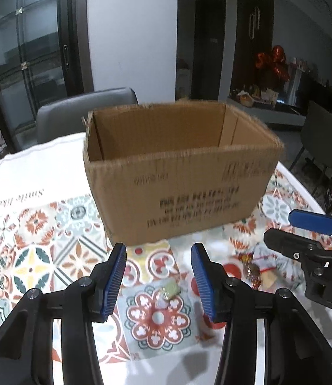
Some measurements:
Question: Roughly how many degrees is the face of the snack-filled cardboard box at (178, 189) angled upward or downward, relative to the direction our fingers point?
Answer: 34 degrees down.

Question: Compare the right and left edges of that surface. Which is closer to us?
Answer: Left.

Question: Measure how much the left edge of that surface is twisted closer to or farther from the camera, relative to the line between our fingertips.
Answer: 14 degrees closer.

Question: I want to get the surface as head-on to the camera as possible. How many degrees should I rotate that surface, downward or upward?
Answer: Turn it 47 degrees up.

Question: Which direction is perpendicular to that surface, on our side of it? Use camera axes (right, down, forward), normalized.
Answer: x=0.26, y=0.70, z=-0.66

